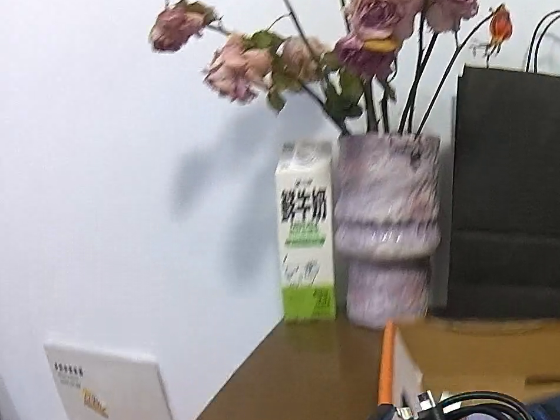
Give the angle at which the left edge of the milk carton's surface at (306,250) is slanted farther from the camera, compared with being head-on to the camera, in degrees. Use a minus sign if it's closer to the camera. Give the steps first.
Normal (right, down, forward): (-0.16, 0.13, -0.98)
Result: 6
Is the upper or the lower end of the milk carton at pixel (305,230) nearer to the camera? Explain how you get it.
Ends: upper (306,140); lower (308,320)
Axis, lower to upper (right, down, forward): (-0.03, -0.99, -0.11)
Result: The upper end.
